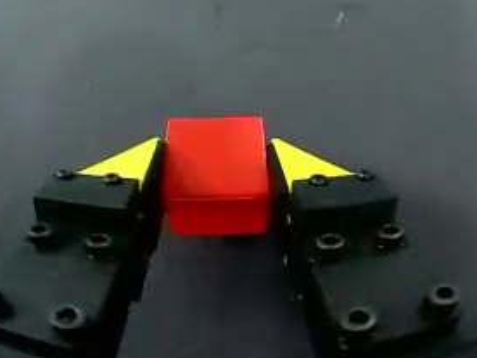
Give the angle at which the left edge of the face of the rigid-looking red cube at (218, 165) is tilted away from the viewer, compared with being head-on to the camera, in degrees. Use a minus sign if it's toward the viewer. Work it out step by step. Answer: Normal (right, down, forward): x=0.05, y=-0.51, z=-0.86
Result: -1
